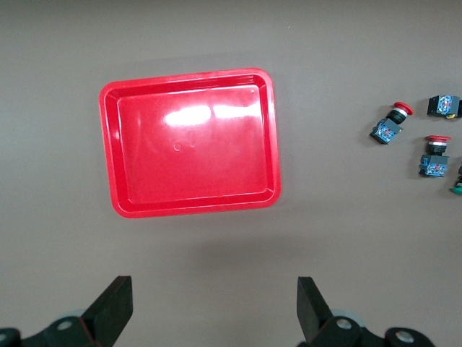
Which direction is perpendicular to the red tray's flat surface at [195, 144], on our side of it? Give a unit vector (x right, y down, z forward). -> (-0.03, 0.08, -1.00)
